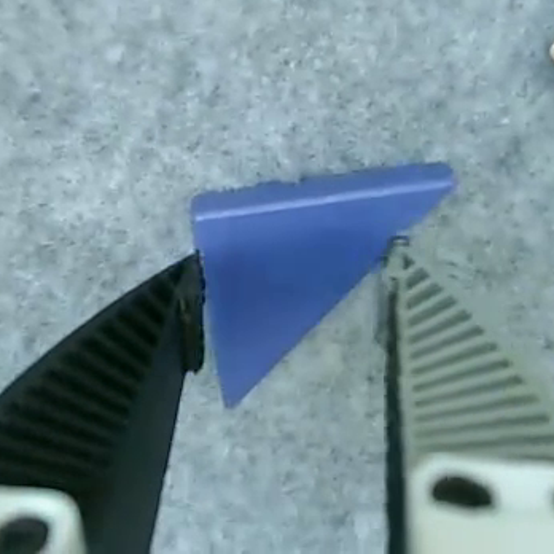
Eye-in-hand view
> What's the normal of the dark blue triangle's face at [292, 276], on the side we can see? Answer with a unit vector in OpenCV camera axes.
(0.12, 0.61, -0.79)
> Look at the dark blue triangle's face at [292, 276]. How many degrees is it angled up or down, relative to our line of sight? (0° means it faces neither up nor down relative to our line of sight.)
38° down.
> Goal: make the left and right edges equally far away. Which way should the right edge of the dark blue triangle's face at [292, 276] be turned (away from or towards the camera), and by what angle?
Turn it 10° towards the camera.
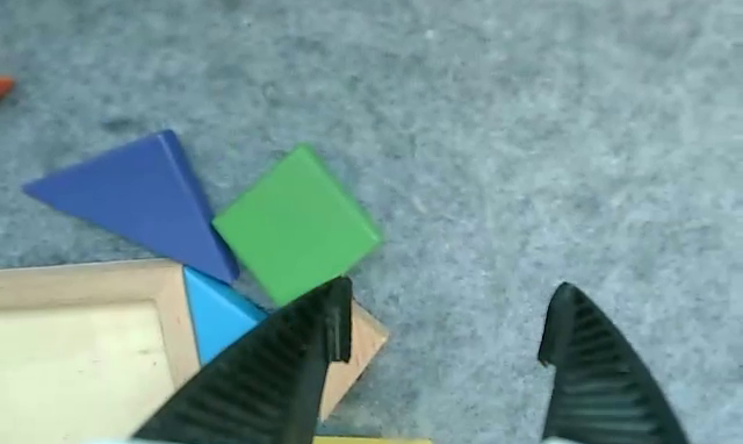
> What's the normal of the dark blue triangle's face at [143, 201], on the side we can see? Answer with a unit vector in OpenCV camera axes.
(-0.08, 0.30, -0.95)
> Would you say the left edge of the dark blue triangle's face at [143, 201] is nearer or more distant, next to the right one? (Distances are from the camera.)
More distant.
